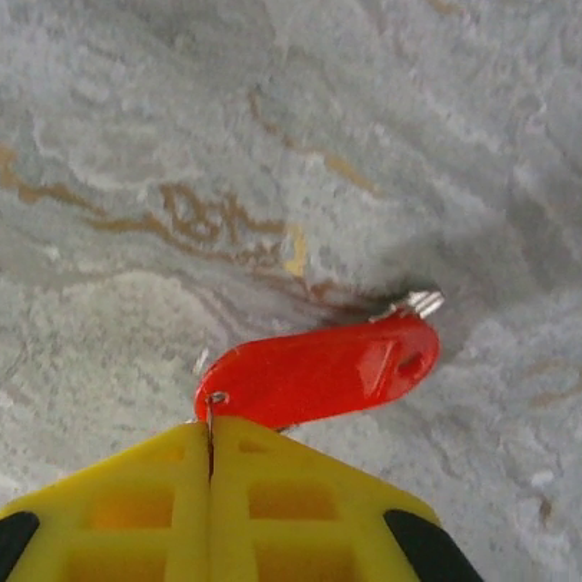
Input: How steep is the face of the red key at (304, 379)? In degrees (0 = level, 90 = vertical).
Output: 4°.
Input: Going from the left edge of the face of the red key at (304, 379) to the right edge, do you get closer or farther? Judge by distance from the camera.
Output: Farther.
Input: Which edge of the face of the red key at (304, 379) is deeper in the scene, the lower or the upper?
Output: The lower edge.
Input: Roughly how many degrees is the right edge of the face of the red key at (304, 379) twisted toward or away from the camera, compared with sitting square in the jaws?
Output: Away from the camera by 2°.
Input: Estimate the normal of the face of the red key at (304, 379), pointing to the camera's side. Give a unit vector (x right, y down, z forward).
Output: [0.18, 0.49, -0.85]
